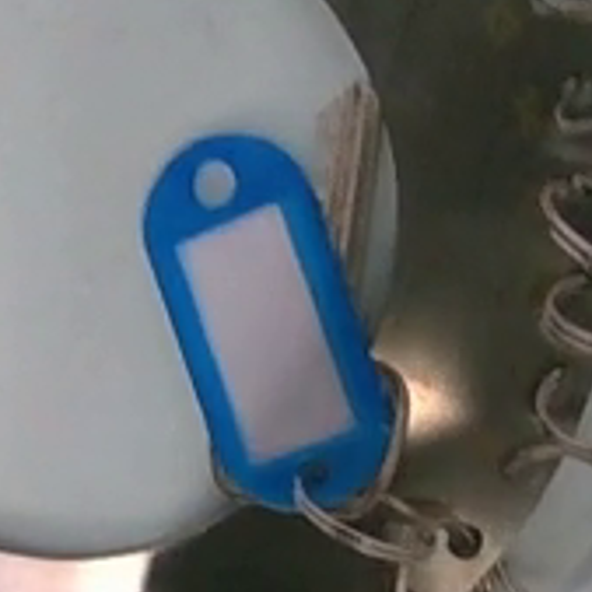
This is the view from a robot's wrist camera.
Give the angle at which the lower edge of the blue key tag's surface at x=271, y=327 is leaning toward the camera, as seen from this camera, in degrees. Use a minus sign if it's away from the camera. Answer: 6
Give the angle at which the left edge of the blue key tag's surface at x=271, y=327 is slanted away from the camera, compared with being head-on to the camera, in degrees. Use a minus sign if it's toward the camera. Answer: 7
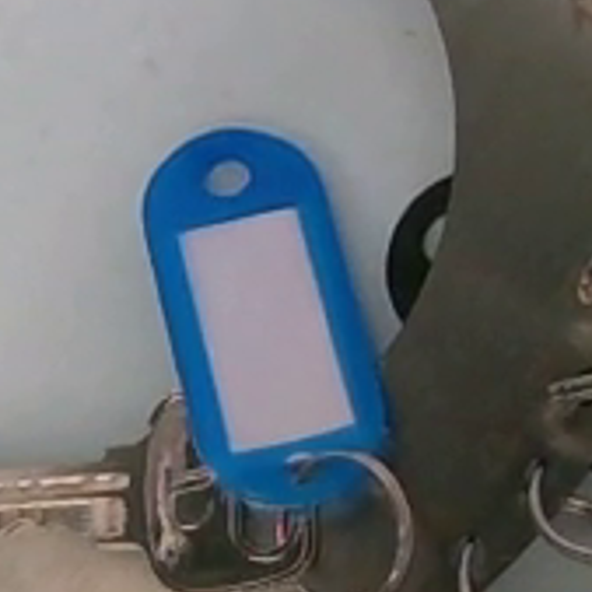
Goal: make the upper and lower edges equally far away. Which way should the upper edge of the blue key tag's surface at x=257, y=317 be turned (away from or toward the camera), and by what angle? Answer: turn it 23° toward the camera
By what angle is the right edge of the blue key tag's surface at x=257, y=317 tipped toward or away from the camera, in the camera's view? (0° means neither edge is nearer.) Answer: 5° toward the camera
